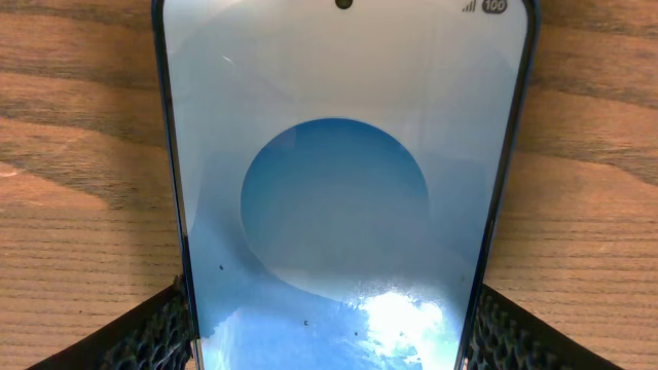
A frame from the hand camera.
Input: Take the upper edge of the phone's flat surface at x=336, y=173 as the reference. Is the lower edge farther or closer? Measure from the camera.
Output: Farther
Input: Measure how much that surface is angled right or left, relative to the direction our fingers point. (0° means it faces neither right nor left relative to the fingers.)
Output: 0 deg
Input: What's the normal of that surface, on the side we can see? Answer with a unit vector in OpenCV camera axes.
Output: (-0.02, 0.32, -0.95)
